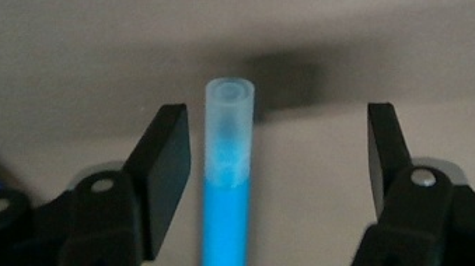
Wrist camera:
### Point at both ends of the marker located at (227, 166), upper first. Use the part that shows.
(231, 78) and (223, 265)

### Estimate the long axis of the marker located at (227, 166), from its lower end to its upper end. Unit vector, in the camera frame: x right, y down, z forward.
(0.02, -0.77, -0.63)

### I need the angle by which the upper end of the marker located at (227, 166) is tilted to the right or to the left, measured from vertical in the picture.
2 degrees to the right.

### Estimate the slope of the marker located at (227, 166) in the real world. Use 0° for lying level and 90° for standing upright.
1 degree.

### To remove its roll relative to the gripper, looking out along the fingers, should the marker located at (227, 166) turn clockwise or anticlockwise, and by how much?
Turn it 6 degrees anticlockwise.

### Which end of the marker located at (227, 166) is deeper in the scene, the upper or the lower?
The lower end.

